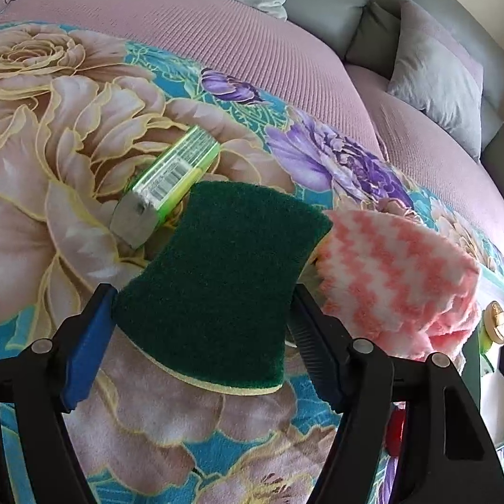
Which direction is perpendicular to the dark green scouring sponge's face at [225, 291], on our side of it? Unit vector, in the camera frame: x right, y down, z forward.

x=0.03, y=-0.57, z=-0.82

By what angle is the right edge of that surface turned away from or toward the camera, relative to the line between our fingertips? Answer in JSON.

{"direction": "toward", "degrees": 7}

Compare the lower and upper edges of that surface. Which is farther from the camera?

upper

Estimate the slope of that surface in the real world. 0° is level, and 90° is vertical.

26°

